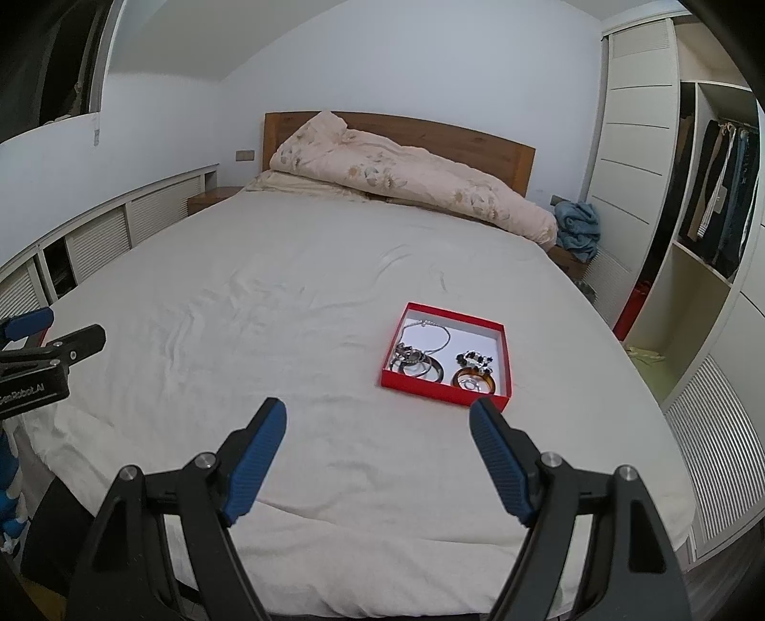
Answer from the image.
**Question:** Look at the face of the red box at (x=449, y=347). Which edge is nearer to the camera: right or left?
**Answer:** the left edge

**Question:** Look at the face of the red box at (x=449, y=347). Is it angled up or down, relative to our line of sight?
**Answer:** up

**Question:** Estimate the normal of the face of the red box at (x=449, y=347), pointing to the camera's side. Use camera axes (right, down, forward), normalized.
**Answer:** x=0.10, y=-0.83, z=-0.55

